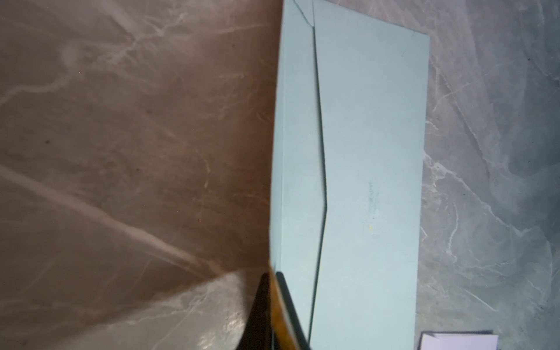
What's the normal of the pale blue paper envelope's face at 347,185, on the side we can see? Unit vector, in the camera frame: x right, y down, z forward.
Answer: [0.36, 0.07, -0.93]
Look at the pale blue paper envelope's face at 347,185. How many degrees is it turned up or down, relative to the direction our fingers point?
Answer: Up by 24 degrees
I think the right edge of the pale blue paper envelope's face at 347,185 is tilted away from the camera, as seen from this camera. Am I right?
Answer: Yep
